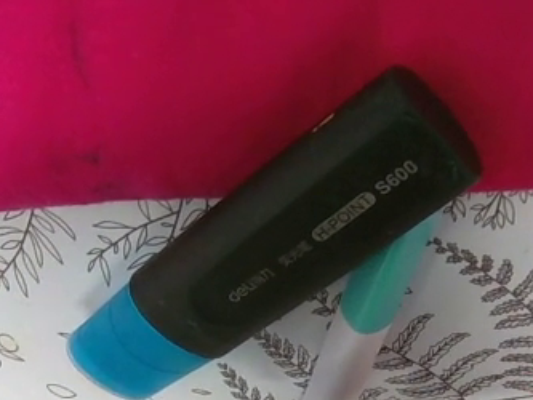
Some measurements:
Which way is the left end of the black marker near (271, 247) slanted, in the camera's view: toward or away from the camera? away
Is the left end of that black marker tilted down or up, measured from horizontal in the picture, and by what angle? 38° down
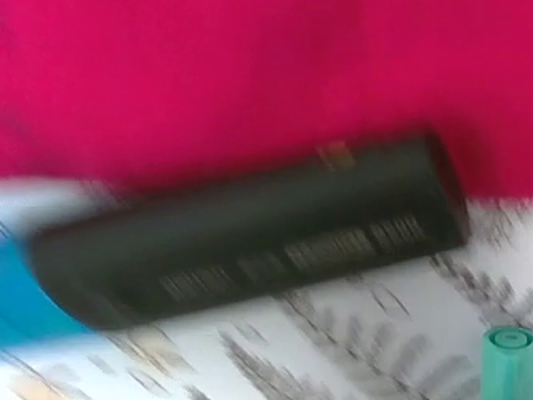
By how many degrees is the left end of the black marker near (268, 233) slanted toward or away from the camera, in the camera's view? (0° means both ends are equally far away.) 30° away
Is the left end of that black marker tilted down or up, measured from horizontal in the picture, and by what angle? 15° down
